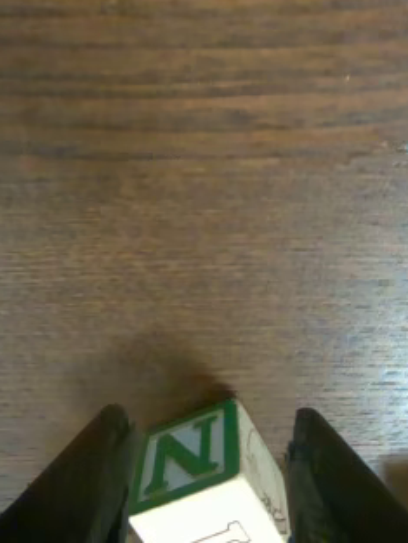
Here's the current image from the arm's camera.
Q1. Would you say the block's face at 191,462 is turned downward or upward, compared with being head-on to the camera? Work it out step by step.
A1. Normal (right, down, forward): [-0.41, -0.87, -0.28]
Result: up

